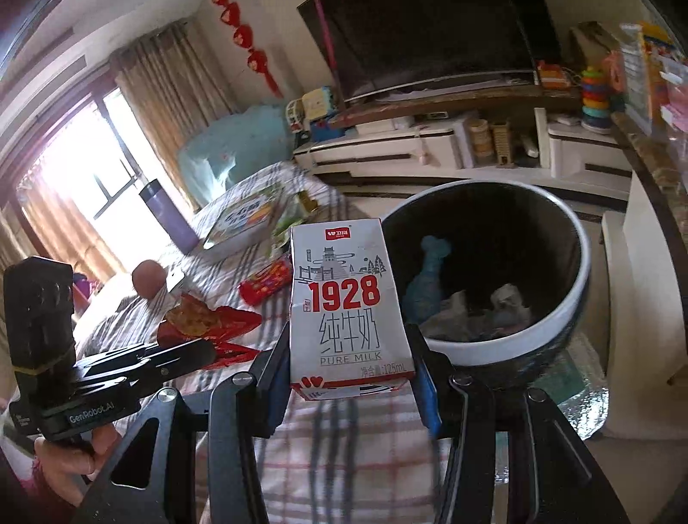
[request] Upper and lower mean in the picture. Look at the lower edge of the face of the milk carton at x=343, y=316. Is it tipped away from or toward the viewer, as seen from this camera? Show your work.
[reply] Normal (right, down, forward): (-0.02, -0.60, -0.80)
Result: Toward the viewer.
